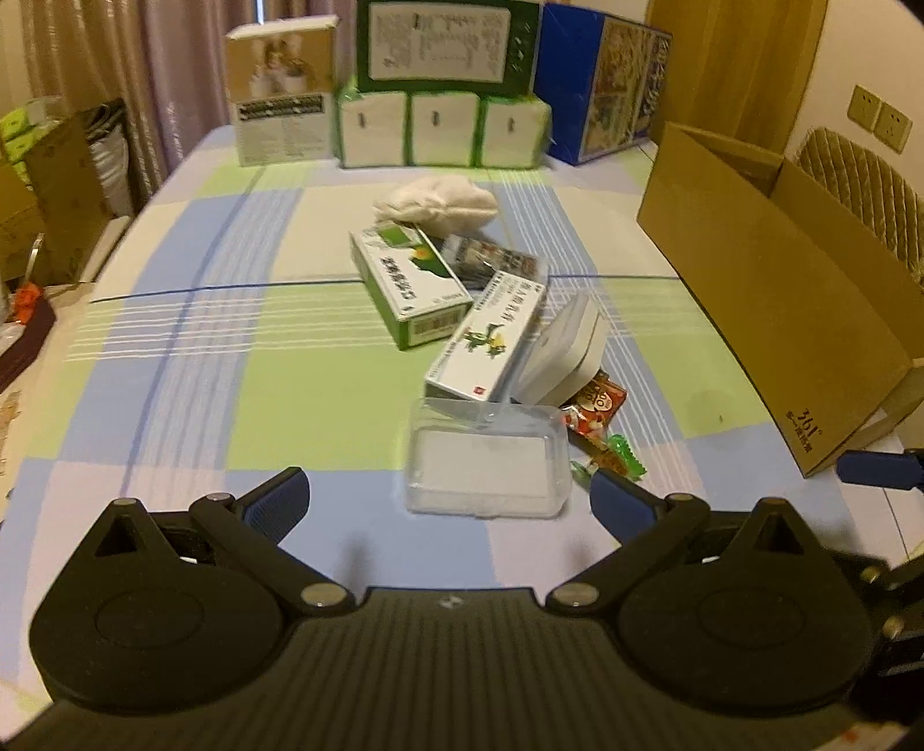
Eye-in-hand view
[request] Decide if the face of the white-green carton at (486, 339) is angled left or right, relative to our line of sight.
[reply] right
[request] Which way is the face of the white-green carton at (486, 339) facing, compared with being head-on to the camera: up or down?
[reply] up
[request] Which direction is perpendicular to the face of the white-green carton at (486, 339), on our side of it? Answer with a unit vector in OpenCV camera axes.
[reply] x=0.08, y=-0.65, z=-0.75
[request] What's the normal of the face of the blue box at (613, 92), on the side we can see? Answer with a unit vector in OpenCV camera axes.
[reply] x=0.72, y=0.57, z=-0.40
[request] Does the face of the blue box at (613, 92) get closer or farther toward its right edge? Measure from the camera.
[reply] farther
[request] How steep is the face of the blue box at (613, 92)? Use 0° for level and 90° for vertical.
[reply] 89°
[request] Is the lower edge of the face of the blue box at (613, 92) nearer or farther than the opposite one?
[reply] farther
